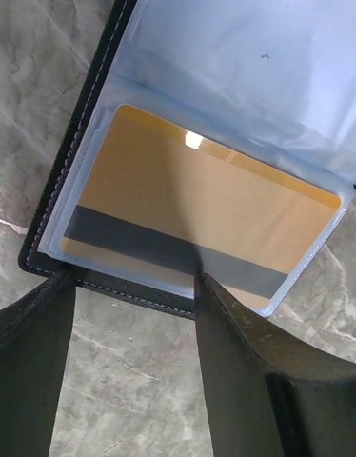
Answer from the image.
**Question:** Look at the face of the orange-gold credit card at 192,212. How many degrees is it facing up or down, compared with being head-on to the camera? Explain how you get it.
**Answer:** Normal (right, down, forward): x=0.20, y=0.49, z=-0.85
Result: down by 28°

